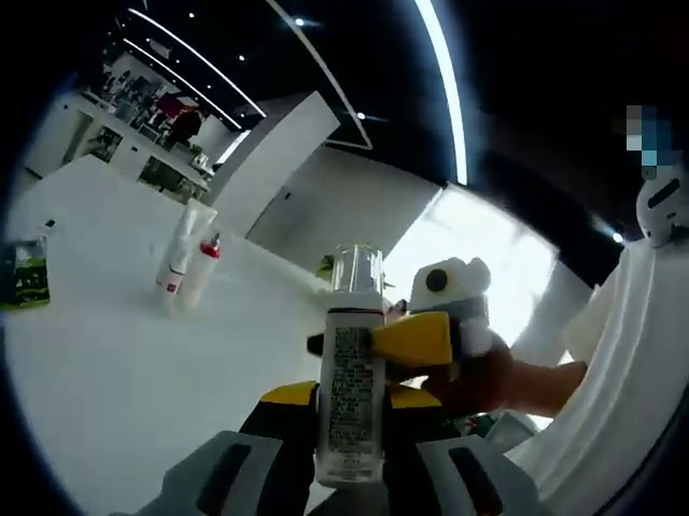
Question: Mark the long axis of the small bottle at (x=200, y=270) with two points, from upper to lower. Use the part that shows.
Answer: (x=220, y=234) and (x=183, y=308)

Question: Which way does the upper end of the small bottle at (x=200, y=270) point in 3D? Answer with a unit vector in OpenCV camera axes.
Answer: [0.57, -0.82, 0.04]

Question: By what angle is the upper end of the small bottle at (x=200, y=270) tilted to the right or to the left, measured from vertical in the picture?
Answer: to the right by 26°

